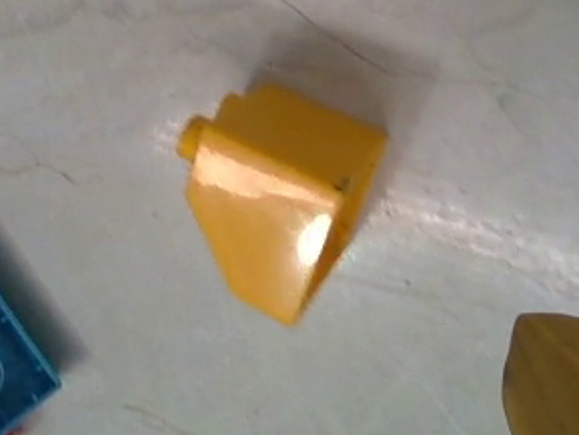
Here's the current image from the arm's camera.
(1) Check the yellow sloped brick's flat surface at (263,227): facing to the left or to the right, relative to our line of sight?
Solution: left
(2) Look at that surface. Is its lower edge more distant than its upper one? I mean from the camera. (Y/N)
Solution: Y
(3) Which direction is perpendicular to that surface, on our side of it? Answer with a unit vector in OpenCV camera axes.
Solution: x=-0.35, y=0.41, z=-0.84
